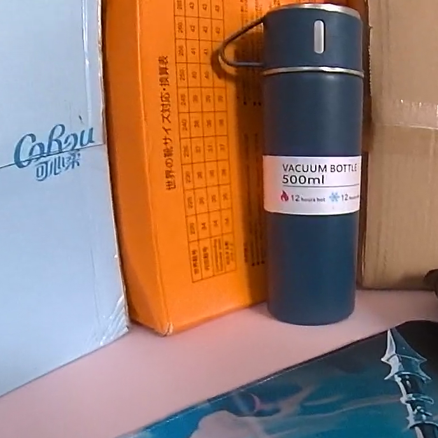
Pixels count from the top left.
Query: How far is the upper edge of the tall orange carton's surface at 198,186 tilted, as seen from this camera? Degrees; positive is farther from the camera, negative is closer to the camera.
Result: 0
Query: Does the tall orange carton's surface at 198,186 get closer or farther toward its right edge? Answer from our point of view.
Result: farther
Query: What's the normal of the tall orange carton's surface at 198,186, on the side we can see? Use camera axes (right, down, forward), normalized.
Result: (0.61, 0.05, -0.79)
